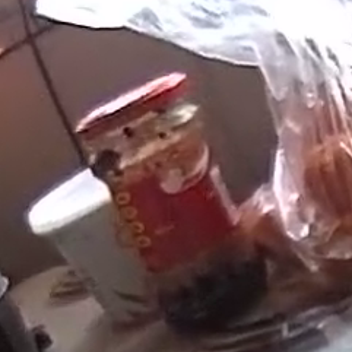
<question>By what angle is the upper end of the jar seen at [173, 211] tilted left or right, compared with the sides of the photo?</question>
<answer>left by 26°</answer>
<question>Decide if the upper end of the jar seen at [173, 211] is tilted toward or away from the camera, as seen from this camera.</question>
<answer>toward</answer>
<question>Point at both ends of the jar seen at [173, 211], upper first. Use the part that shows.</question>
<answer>[120, 96] and [230, 325]</answer>
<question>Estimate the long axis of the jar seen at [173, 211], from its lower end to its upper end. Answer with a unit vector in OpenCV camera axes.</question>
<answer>[-0.43, -0.88, -0.21]</answer>
